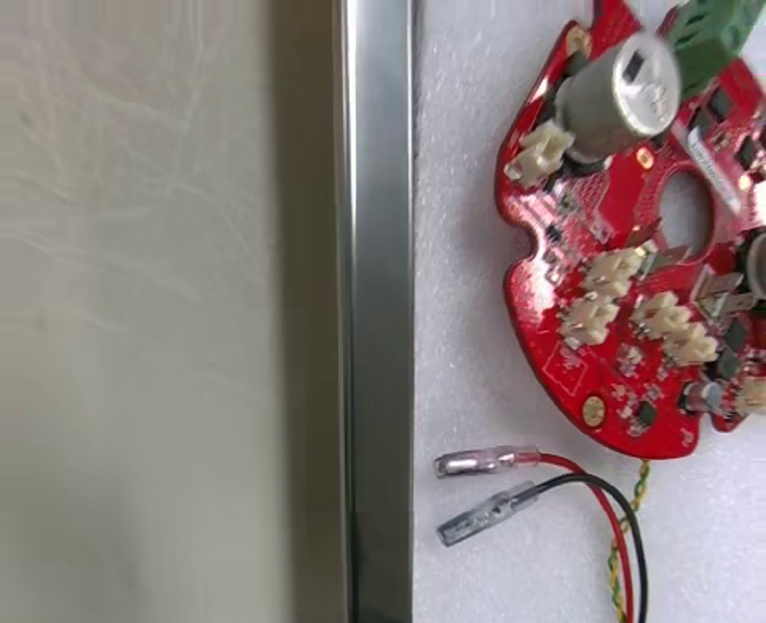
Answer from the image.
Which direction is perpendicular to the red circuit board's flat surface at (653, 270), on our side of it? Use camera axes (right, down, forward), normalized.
(0.42, -0.15, -0.89)
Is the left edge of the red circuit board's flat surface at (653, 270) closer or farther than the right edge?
Closer
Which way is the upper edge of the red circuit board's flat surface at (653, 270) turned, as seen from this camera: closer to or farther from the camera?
Farther from the camera
